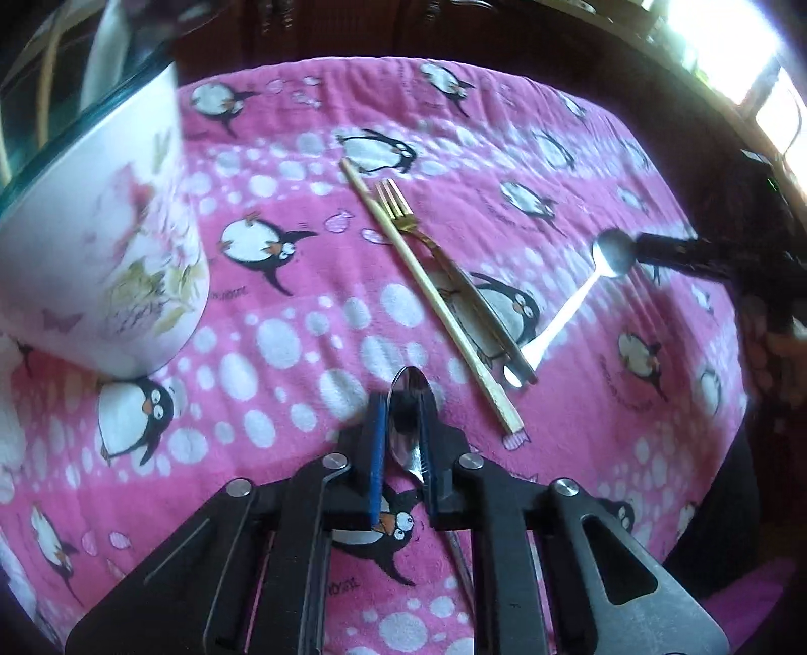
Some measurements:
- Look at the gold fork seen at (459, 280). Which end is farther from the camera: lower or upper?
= the upper end
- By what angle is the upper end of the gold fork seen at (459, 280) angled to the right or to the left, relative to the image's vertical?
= 39 degrees to the left
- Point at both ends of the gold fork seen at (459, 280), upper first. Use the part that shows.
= (375, 185) and (536, 381)
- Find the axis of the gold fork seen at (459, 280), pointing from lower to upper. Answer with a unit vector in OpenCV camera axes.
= x=-0.55, y=-0.78, z=0.29
